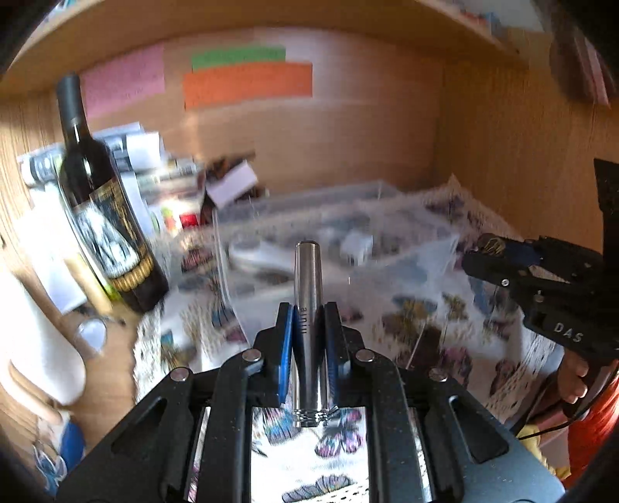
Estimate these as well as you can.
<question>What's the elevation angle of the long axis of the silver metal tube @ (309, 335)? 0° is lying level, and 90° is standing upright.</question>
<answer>16°</answer>
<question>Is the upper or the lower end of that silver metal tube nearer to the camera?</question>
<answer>lower</answer>
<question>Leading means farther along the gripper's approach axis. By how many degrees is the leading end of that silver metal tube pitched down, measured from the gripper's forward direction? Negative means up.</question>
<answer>-40</answer>
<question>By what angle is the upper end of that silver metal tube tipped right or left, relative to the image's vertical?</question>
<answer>left by 1°</answer>
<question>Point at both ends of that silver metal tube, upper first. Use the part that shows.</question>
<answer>(308, 241) and (310, 427)</answer>
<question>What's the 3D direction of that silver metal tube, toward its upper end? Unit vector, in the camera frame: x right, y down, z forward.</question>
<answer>x=-0.01, y=-0.82, z=0.57</answer>
